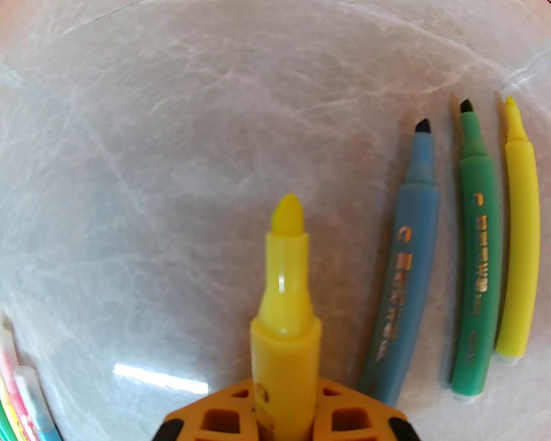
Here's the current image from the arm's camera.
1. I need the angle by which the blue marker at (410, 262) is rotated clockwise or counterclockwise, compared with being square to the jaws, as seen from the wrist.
Clockwise by 13°
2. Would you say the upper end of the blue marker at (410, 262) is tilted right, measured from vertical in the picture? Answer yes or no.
Yes
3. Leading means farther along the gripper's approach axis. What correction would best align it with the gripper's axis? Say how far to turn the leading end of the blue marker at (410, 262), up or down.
Turn it down by 60°
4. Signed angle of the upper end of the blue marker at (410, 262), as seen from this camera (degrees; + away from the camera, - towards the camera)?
2
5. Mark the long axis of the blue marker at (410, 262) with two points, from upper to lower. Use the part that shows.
(422, 118) and (374, 402)
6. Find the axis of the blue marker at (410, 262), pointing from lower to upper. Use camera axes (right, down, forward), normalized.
[0.18, -0.98, 0.10]
